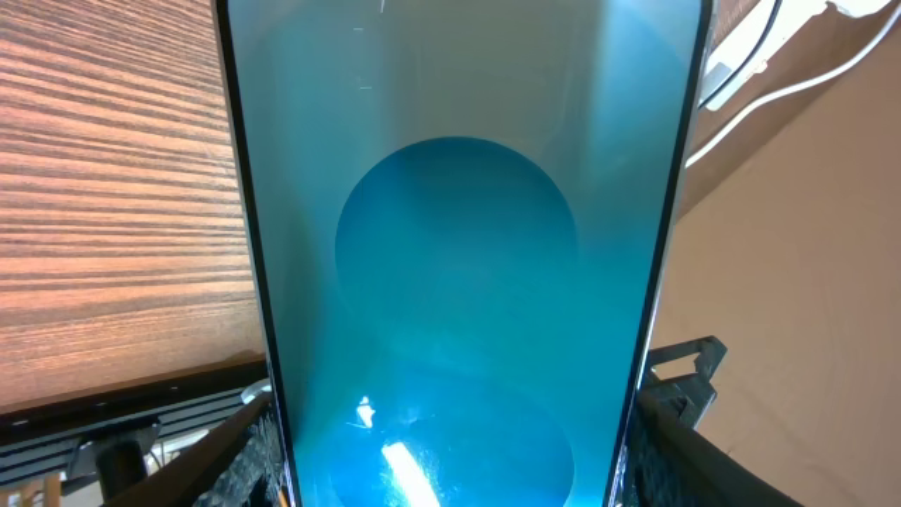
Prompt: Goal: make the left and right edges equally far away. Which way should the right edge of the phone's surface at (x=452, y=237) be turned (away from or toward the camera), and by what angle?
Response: 0°

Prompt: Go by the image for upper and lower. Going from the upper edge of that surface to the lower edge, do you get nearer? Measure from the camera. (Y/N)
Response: N

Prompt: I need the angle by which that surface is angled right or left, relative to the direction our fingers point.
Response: 0°

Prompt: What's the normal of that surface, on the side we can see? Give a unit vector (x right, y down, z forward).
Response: (0.00, 0.35, -0.94)

